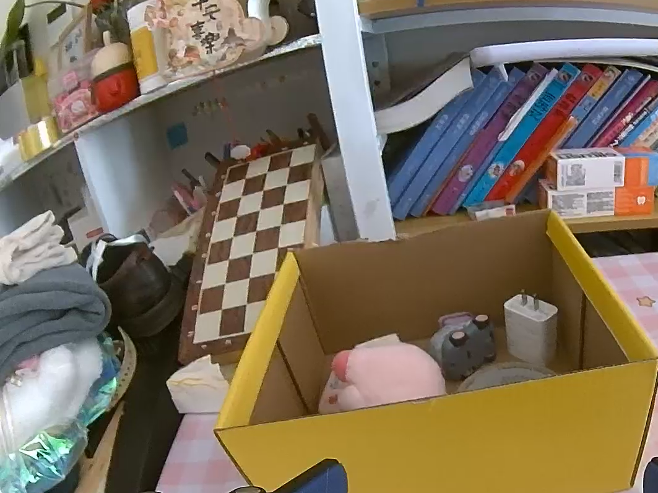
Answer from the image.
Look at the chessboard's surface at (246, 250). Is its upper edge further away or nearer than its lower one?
Further away.
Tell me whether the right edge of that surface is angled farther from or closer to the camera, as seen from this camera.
Closer.
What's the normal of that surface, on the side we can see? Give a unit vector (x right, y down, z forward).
[-0.31, -0.58, -0.76]
